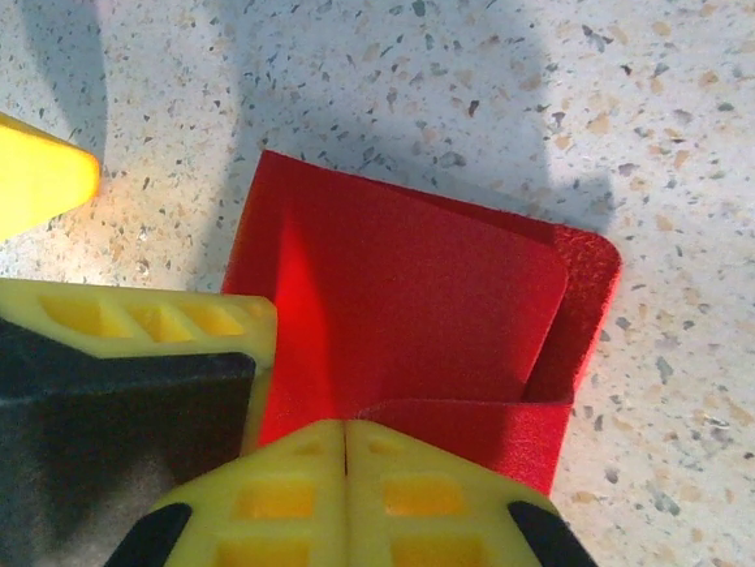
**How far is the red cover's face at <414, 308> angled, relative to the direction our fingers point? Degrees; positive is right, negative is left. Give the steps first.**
Normal (right, down, forward): [-0.36, -0.03, -0.93]
Fingers: [-0.06, -0.48, 0.87]
Result: -28

